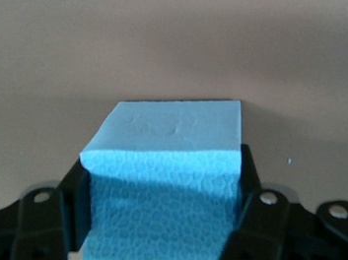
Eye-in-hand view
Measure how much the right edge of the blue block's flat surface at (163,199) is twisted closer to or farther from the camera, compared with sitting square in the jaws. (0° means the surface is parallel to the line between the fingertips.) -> 5° closer
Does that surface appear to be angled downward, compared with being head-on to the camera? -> yes
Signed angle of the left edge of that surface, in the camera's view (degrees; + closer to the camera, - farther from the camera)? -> -10
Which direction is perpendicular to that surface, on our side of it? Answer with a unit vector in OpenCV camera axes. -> (-0.14, 0.33, -0.93)
